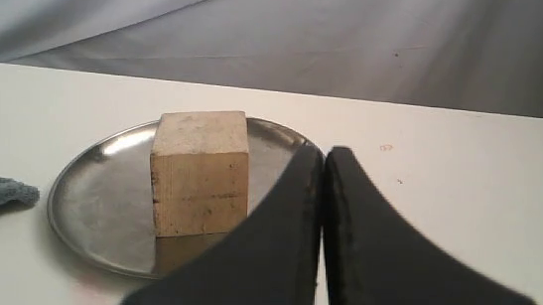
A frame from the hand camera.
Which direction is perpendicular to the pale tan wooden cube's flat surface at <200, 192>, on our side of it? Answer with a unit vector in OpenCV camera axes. (0.11, 0.52, -0.85)
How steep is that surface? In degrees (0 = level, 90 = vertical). 90°
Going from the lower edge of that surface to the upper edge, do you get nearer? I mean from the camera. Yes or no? yes
